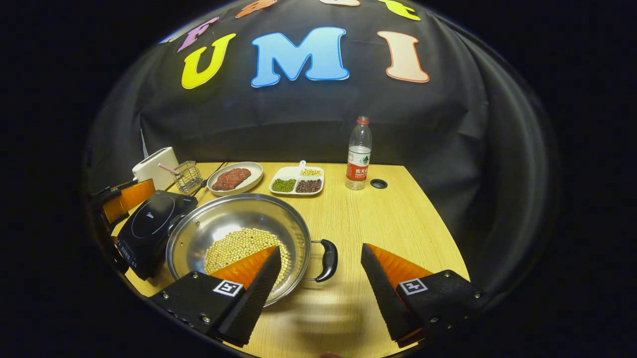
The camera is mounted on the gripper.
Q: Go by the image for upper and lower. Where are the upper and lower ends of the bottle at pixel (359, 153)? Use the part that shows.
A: (363, 116) and (353, 189)
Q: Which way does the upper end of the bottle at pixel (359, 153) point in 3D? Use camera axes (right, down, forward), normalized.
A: x=0.06, y=-0.93, z=-0.37
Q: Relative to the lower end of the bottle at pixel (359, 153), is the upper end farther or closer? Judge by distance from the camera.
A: closer
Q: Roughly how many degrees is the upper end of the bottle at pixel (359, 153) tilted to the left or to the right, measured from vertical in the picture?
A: to the right by 8°
